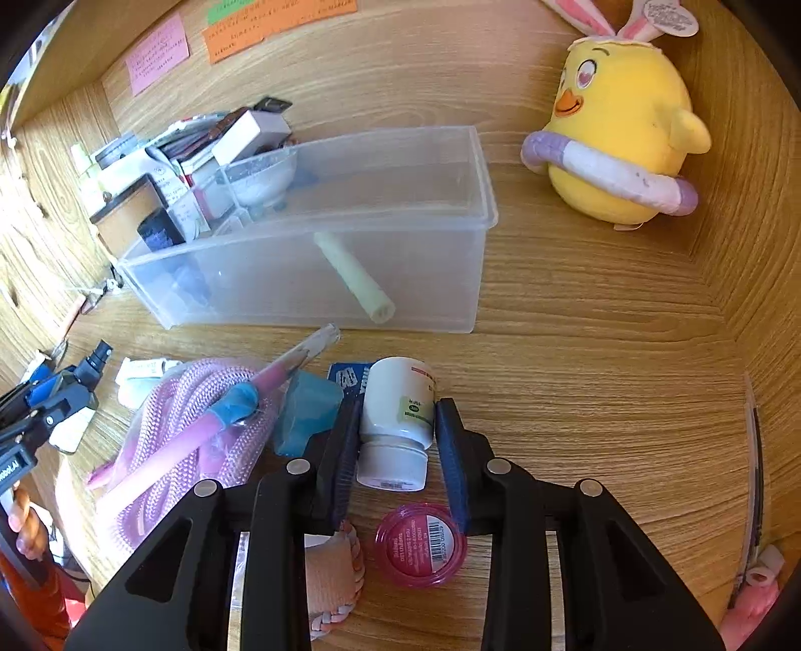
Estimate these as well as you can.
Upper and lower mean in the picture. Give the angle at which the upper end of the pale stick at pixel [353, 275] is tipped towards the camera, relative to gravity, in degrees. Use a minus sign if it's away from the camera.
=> -4
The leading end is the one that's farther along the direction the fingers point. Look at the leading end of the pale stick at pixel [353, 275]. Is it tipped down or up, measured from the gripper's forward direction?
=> Down
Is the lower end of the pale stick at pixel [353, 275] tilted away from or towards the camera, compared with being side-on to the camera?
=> Away from the camera
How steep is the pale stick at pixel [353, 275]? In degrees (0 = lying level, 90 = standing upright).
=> 72 degrees
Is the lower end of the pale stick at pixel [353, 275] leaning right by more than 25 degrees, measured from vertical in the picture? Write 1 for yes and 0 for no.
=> 1
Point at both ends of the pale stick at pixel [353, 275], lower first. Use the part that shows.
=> [389, 320] and [318, 230]
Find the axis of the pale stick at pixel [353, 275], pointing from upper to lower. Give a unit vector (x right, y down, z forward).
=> x=0.43, y=0.57, z=0.70
